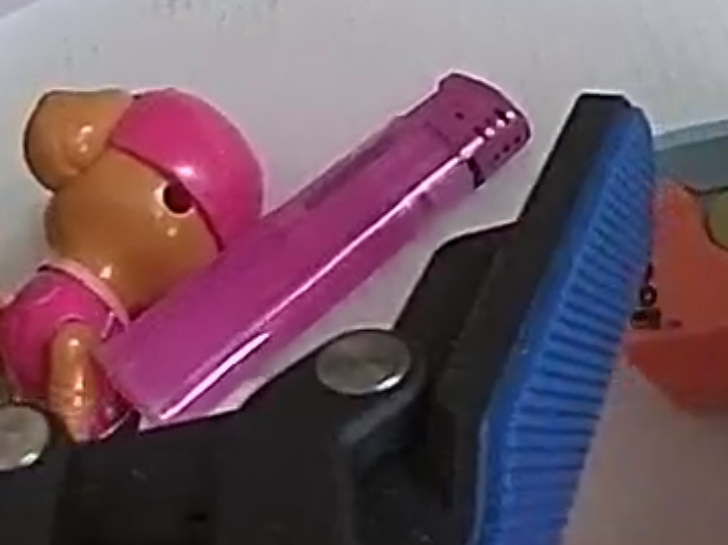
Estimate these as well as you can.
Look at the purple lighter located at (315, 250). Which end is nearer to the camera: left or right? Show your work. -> Ends: left (130, 407); right (504, 92)
Axis, right to left (right, down, forward): x=-0.72, y=0.63, z=-0.28
Result: The left end.
